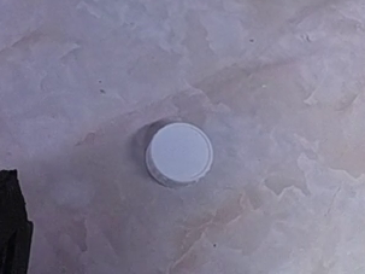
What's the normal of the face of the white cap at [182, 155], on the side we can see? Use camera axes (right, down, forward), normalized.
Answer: (0.18, -0.32, -0.93)
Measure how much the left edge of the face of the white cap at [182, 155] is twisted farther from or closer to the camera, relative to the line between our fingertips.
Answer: Closer by 13 degrees
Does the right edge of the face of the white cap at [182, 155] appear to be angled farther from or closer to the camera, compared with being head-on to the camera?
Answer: Farther
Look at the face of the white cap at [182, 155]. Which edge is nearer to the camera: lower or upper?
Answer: Lower
